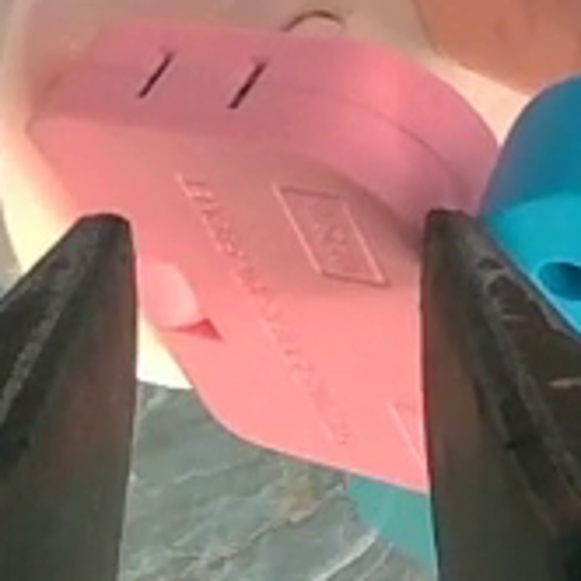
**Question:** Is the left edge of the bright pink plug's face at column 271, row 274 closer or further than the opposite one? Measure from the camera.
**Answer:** further

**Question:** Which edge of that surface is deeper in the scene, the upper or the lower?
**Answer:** the lower edge

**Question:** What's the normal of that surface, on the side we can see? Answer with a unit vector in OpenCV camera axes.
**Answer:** x=-0.54, y=0.67, z=-0.50

